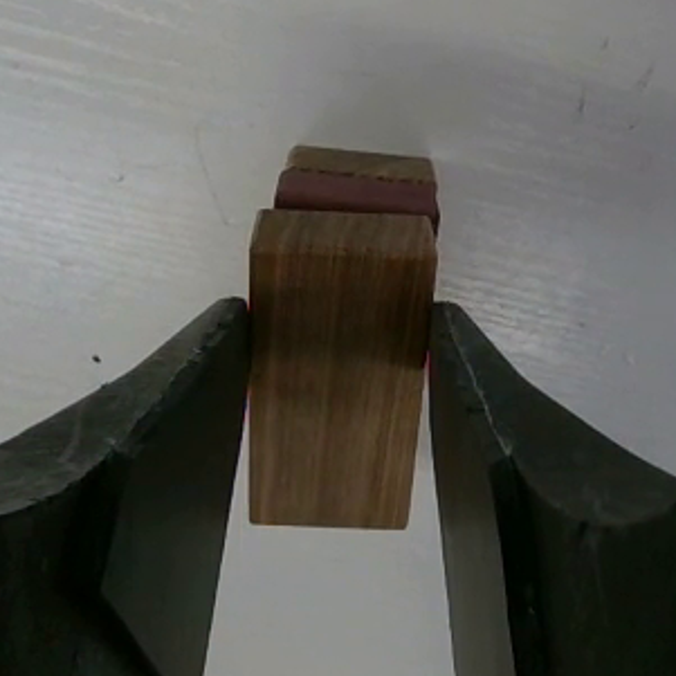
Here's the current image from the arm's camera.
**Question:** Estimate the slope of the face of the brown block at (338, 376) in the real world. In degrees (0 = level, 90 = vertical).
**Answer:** 3 deg

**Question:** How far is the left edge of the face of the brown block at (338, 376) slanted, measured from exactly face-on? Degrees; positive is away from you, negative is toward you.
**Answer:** 5

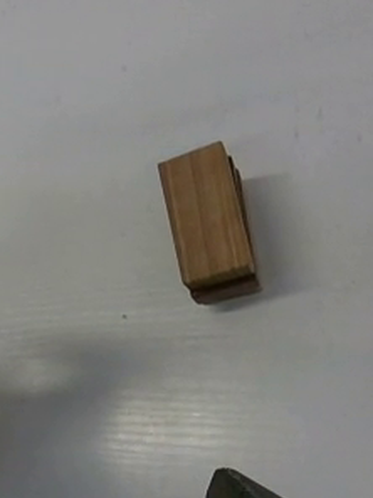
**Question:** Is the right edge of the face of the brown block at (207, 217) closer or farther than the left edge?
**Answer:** closer

